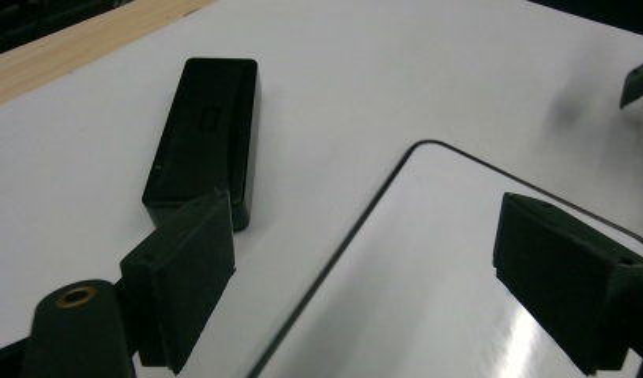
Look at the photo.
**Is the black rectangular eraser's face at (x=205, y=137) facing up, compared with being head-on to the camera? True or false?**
true

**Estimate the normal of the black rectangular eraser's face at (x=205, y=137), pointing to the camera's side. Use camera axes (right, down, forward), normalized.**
(0.04, -0.58, -0.82)

